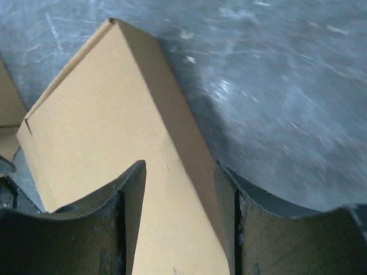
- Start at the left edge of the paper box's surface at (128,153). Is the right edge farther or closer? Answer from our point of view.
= Closer
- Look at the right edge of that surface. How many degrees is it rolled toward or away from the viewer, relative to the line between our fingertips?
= Toward the viewer by 30 degrees
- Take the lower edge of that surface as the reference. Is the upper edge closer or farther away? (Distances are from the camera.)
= Closer
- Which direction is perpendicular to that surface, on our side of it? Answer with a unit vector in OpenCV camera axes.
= x=-0.49, y=0.15, z=-0.86
